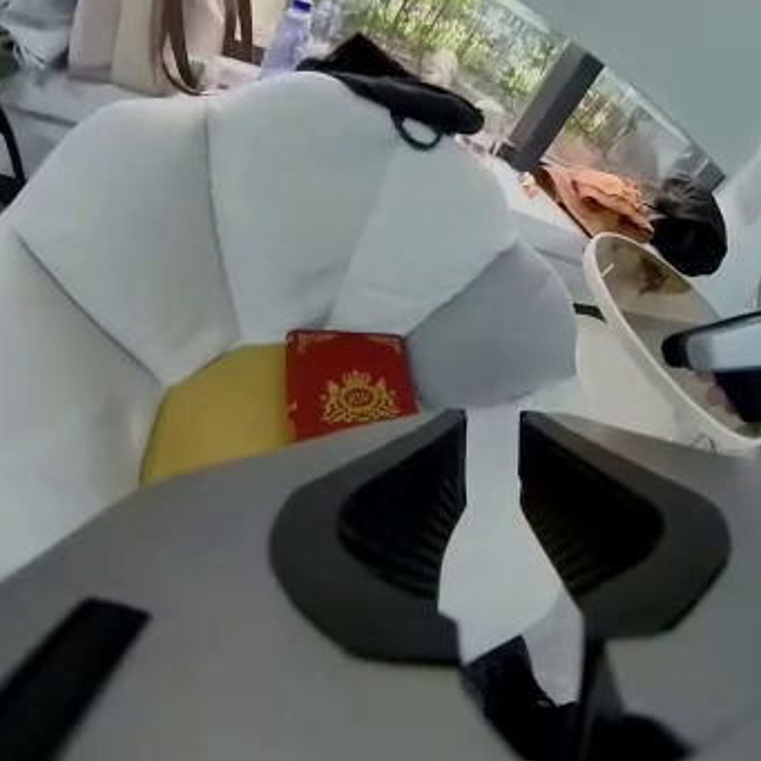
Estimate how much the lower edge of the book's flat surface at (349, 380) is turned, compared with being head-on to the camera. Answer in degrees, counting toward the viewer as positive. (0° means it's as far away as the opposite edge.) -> 20
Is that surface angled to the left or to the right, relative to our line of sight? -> to the right
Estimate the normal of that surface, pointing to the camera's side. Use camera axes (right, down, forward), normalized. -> x=0.33, y=-0.34, z=-0.88
